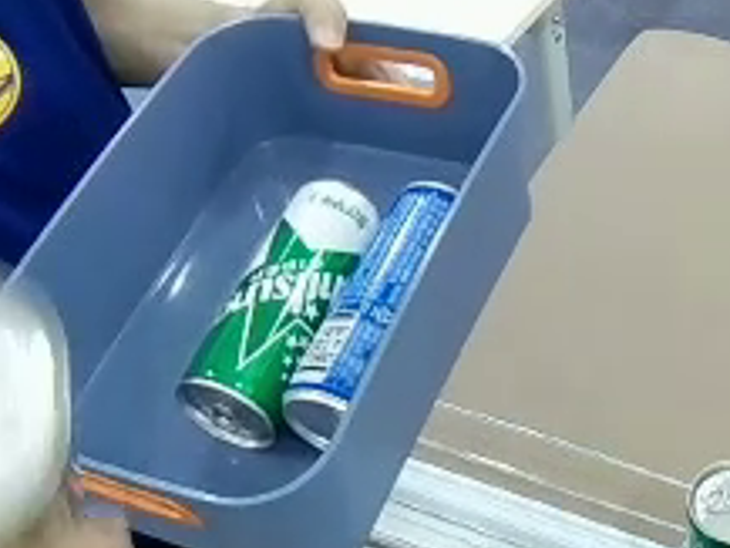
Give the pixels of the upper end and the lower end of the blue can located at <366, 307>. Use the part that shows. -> <437, 180> and <297, 436>
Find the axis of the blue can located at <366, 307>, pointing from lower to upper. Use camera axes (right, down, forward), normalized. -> x=0.40, y=-0.72, z=0.57
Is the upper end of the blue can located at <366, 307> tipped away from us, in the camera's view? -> yes
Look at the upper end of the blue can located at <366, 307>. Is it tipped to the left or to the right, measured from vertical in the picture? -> right
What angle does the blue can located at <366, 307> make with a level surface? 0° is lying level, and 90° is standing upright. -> 0°
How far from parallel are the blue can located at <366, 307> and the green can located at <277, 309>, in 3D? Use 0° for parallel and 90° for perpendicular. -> 5°
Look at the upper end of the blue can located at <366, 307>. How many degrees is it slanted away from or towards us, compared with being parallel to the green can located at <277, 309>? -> 5° away
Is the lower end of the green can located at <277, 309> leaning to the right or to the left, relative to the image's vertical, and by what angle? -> 30° left
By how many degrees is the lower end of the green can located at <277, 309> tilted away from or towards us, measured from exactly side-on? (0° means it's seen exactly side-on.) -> 27° towards
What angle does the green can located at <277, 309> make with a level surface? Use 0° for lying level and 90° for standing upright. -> 4°
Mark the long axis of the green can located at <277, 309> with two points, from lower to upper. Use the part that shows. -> <208, 434> and <349, 187>
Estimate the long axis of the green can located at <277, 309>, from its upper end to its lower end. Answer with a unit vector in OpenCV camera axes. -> x=-0.42, y=0.76, z=-0.50
